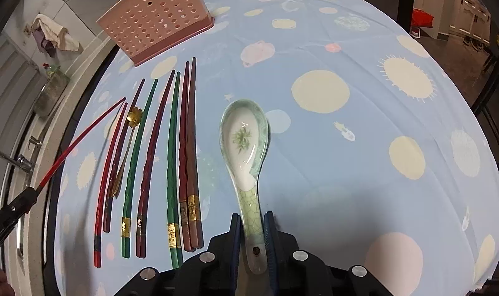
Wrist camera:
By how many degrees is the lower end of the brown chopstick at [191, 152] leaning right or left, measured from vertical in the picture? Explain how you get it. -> Ends: lower [198, 248]; upper [194, 57]
Result: 1 deg right
